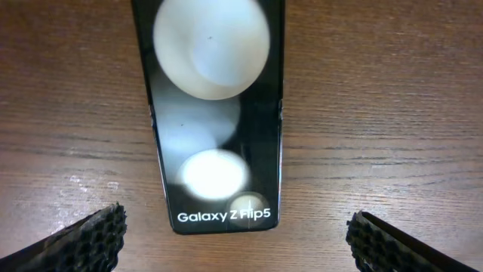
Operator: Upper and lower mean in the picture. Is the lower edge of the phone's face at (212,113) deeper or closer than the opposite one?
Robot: Deeper.
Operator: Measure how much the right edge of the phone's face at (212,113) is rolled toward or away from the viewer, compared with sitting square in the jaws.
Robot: Away by 3°.
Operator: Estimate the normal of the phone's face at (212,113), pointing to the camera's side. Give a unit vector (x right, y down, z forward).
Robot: x=0.05, y=0.36, z=-0.93
